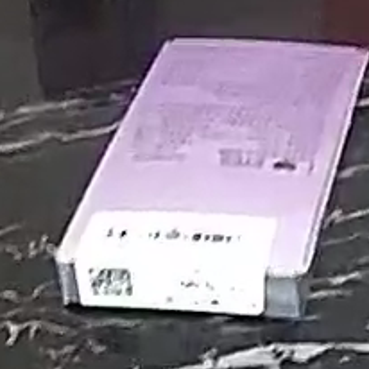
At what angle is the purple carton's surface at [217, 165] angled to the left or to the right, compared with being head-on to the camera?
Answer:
To the left by 1°.
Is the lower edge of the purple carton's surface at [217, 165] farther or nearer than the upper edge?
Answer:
Nearer.
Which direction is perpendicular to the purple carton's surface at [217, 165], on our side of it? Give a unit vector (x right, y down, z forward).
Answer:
(-0.04, -0.78, -0.63)
